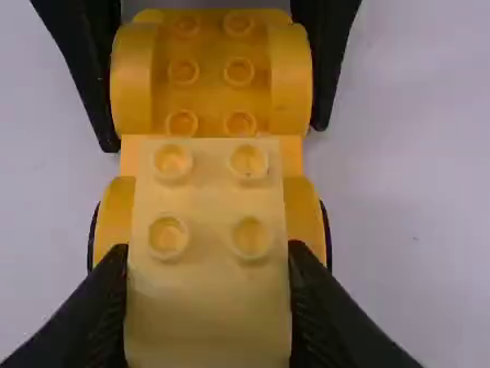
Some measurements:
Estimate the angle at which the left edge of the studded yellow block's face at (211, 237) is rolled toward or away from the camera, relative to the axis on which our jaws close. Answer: toward by 1°
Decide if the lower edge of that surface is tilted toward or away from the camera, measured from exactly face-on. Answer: toward
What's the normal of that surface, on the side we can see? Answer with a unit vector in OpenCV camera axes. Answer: [0.08, -0.35, -0.93]
